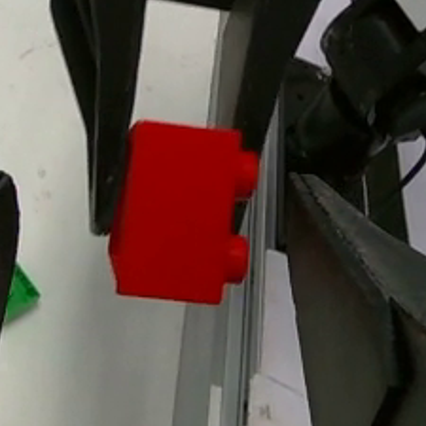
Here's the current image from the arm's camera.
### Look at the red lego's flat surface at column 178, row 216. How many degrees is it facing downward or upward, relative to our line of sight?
down by 3 degrees

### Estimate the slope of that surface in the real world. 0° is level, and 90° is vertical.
38 degrees

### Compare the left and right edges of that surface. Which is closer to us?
left

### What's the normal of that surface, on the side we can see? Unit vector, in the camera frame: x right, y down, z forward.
[0.22, 0.04, -0.97]

